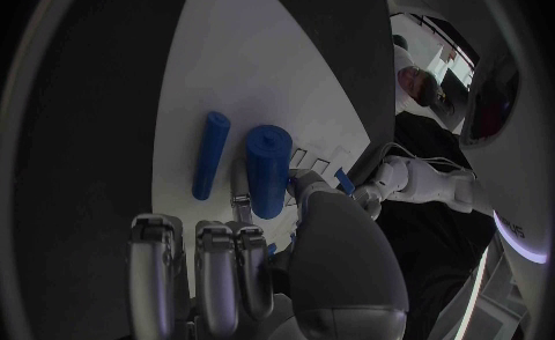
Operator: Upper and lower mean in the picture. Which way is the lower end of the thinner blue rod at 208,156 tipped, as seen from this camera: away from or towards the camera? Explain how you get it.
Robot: Ends: lower 199,200; upper 220,113
Axis, upper to lower (right, down, forward): (-0.48, 0.76, 0.44)
Result: Away.
